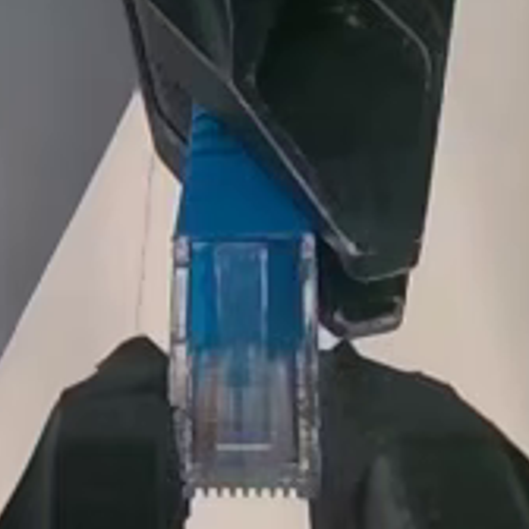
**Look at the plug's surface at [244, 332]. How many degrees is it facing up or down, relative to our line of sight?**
up by 20°

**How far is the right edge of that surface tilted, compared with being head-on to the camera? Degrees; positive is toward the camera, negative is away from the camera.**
-7

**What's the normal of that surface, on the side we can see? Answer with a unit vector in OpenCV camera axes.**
x=0.14, y=-0.40, z=-0.91

